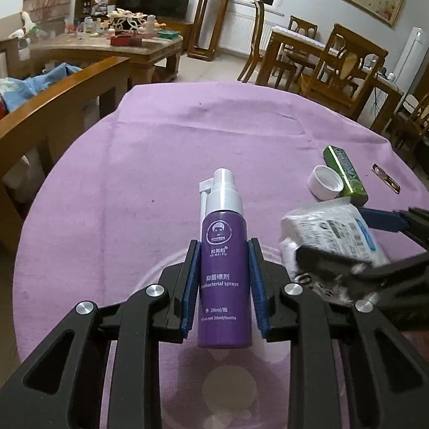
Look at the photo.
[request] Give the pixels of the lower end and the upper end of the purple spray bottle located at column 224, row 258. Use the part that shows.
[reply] column 226, row 348 and column 223, row 167
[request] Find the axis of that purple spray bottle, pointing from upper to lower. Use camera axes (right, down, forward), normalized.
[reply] x=-0.01, y=0.83, z=-0.55
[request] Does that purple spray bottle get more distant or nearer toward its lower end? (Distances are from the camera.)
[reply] Nearer.
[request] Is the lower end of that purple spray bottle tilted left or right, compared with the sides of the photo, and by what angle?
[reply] 1° right.
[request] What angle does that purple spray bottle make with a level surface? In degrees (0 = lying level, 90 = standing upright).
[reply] 3°.
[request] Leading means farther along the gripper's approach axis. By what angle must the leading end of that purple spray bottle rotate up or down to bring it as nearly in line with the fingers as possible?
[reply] Turn it 35° down.
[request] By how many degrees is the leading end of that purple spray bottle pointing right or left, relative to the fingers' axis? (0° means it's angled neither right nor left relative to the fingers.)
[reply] 1° left.
